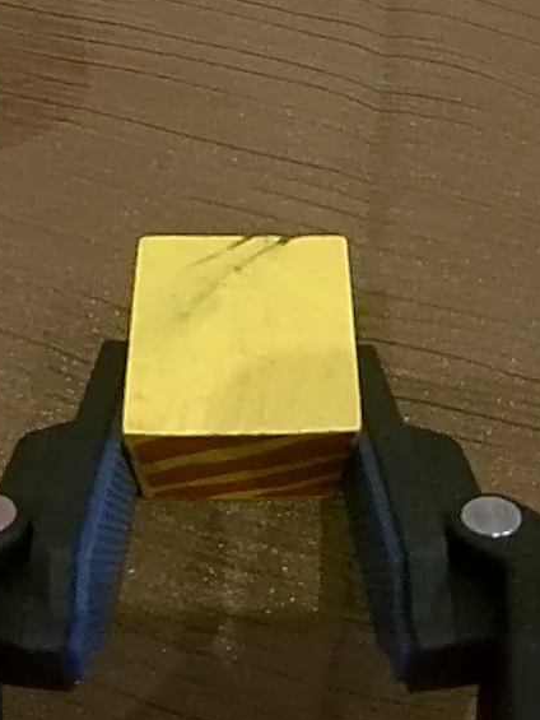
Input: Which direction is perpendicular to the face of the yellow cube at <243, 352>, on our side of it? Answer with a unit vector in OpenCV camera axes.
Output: (0.02, -0.43, -0.90)
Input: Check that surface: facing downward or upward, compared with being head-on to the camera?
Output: Upward.
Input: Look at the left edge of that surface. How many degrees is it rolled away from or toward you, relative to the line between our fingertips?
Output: Away from me by 1°.
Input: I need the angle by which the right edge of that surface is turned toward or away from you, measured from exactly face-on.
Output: 0°.
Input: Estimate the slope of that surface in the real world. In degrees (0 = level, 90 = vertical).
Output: 3°.
